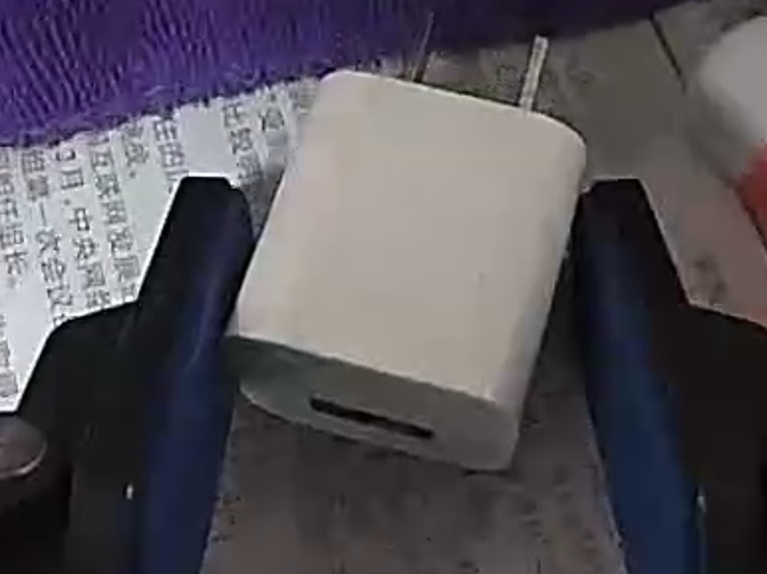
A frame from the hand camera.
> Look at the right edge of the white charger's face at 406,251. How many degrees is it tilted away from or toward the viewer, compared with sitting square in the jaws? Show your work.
Normal (right, down, forward): x=0.02, y=-0.33, z=-0.94
Line between the fingertips: x=1.00, y=0.01, z=0.00
Result: 2 degrees away from the viewer
